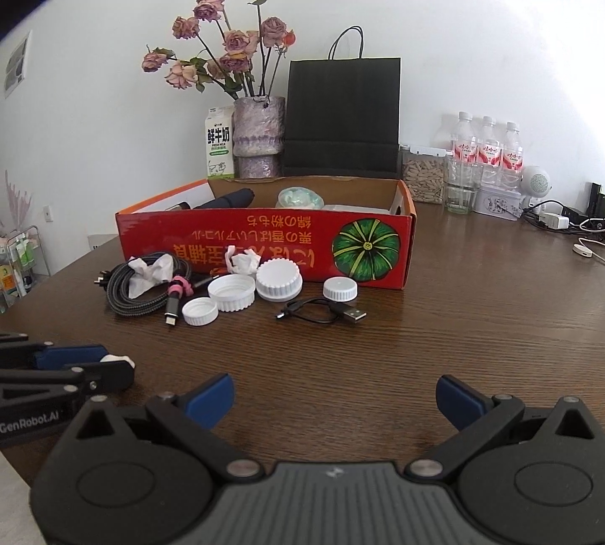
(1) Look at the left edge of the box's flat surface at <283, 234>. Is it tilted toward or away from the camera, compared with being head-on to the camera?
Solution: Away from the camera.
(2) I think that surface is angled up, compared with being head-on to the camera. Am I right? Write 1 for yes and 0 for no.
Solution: 0
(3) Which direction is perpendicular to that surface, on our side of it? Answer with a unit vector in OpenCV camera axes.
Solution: (-0.23, 0.46, -0.86)
